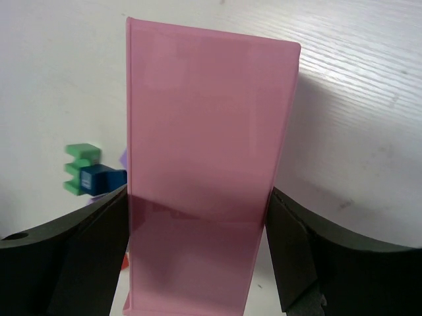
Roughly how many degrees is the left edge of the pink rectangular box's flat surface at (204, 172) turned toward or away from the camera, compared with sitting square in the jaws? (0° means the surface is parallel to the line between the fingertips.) toward the camera by 2°
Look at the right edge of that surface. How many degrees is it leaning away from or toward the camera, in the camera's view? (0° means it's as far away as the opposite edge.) away from the camera by 1°
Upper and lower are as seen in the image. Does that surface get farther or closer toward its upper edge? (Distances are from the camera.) closer
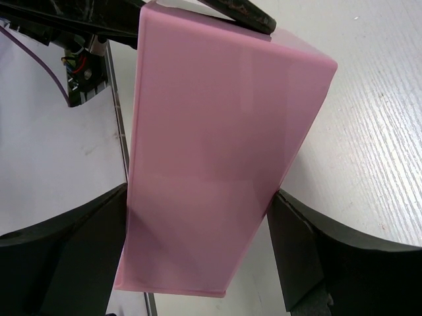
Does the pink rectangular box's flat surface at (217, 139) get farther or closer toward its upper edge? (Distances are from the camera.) closer
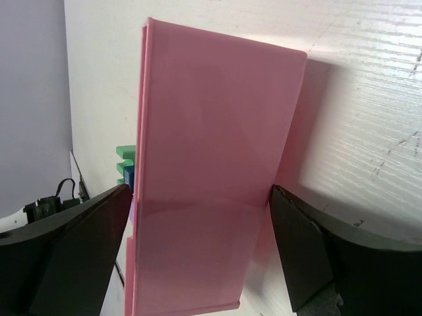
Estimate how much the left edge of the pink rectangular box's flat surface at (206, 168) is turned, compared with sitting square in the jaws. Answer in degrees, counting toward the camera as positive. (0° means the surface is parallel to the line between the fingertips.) 18
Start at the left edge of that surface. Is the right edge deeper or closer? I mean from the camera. deeper
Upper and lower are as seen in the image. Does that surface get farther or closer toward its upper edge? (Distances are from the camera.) closer
